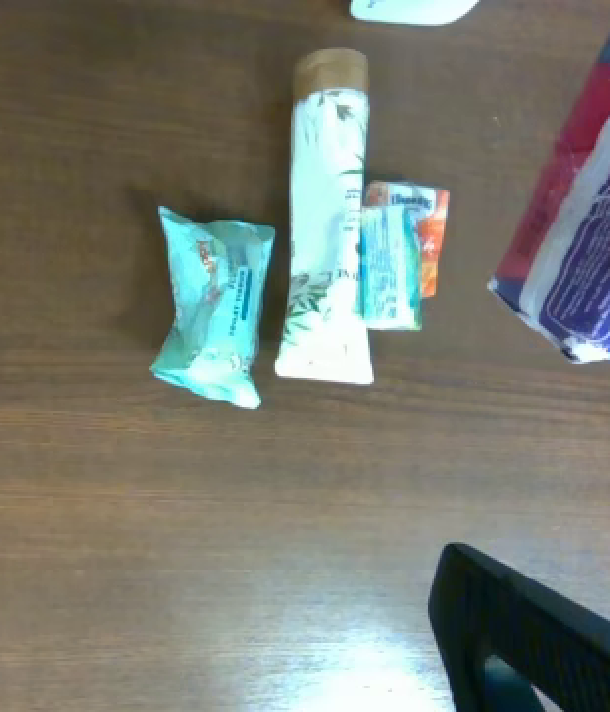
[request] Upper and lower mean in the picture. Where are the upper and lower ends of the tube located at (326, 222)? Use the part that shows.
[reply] (332, 49) and (320, 380)
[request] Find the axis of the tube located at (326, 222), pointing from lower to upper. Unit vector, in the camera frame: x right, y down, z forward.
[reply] [0.04, -1.00, 0.06]
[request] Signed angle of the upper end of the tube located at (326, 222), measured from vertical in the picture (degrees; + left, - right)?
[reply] -2
